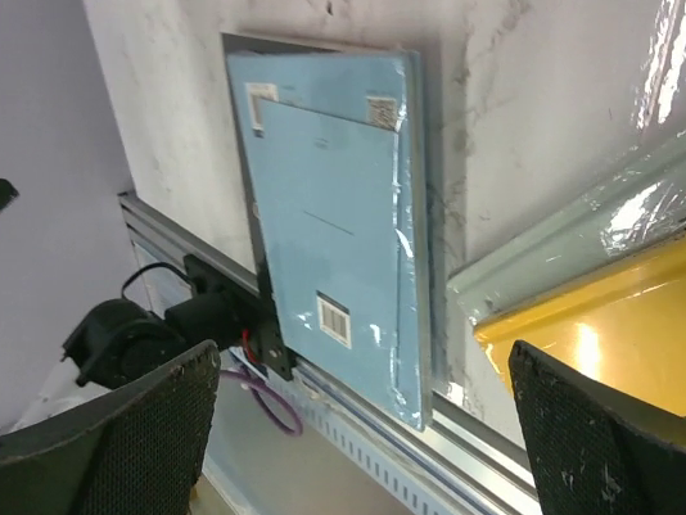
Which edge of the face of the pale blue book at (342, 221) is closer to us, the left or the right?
right
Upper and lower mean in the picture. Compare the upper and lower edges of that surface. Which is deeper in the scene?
lower
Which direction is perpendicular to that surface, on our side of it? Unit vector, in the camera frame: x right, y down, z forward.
x=-0.75, y=0.35, z=-0.56
